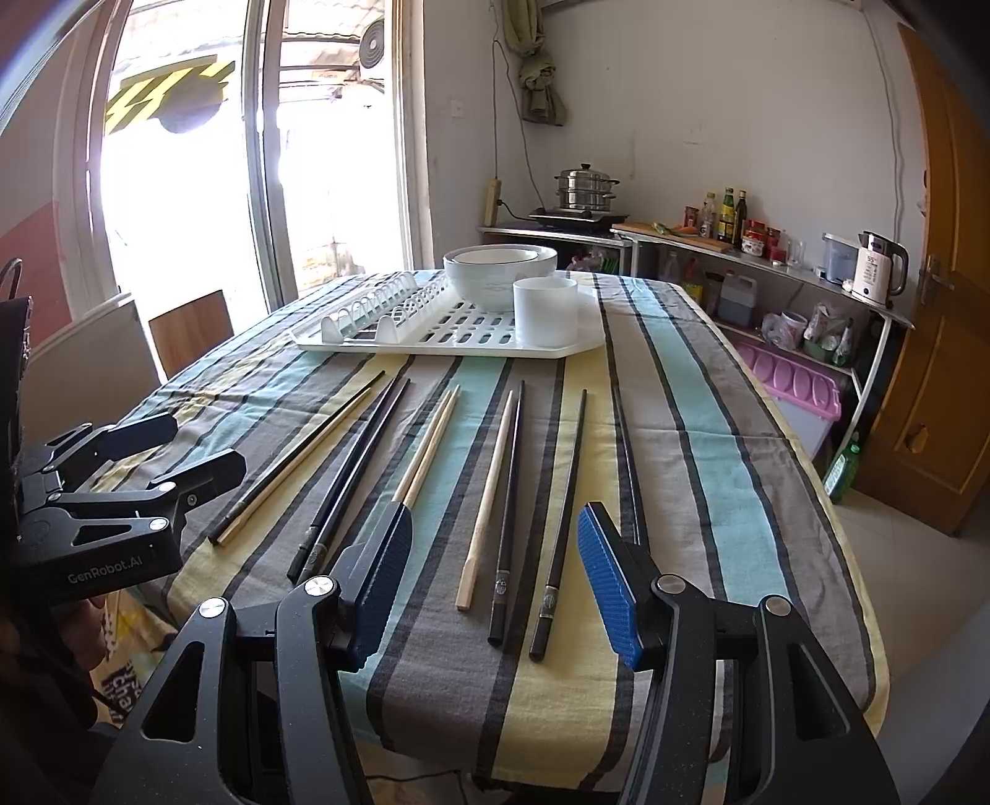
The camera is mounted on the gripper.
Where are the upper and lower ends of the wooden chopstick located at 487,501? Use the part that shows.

513,390 and 460,610

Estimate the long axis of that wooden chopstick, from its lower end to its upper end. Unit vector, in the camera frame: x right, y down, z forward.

(0.16, -0.53, 0.83)

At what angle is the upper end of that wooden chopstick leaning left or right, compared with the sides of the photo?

Right by 14°.

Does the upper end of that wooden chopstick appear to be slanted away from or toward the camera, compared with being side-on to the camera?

Away from the camera.

